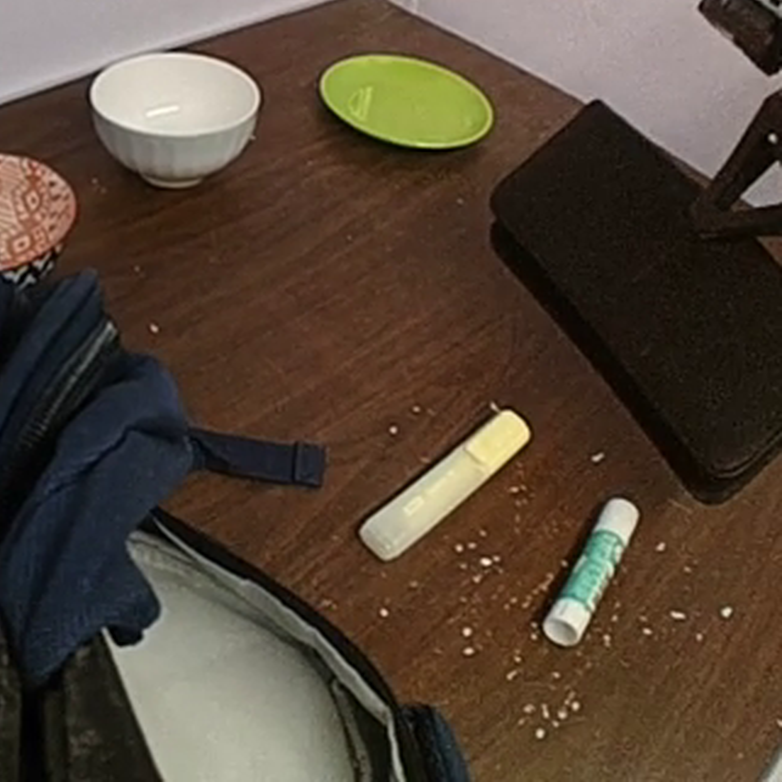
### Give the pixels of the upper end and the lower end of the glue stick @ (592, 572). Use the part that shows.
(628, 501) and (553, 642)

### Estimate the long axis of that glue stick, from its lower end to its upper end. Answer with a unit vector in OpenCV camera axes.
x=0.50, y=-0.57, z=0.65

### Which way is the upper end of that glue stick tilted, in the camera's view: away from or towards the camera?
Away

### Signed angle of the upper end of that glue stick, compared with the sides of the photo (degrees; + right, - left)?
28

